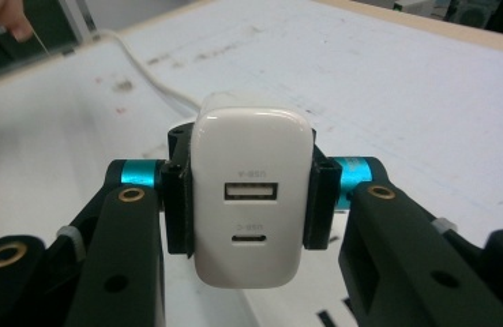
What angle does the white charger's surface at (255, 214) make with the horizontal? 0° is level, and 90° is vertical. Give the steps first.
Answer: Normal (right, down, forward): x=0.10, y=0.36, z=-0.93
Up: x=-0.08, y=-0.69, z=-0.72
Result: 66 deg
